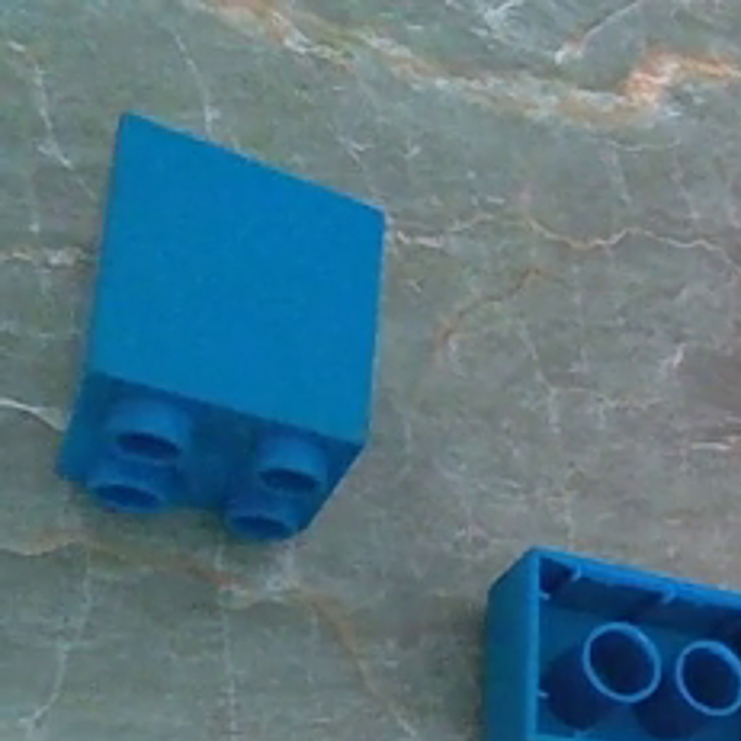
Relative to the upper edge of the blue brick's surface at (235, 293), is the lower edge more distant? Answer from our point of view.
no
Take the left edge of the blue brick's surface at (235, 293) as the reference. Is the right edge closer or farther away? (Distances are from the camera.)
farther away
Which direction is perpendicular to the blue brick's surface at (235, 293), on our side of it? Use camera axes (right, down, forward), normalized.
x=0.30, y=-0.47, z=-0.83
